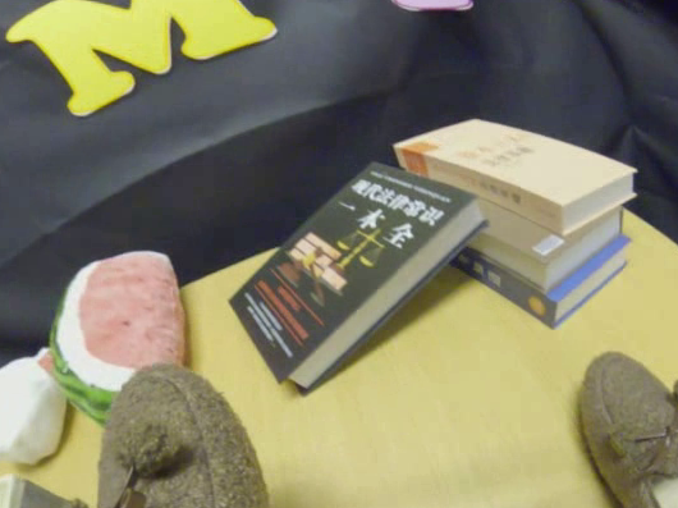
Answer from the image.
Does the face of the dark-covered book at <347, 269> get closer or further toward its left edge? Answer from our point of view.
further
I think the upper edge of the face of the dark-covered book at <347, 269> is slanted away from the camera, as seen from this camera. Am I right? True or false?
true
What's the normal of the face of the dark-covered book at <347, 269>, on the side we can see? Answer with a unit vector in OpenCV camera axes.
[-0.52, -0.57, -0.63]
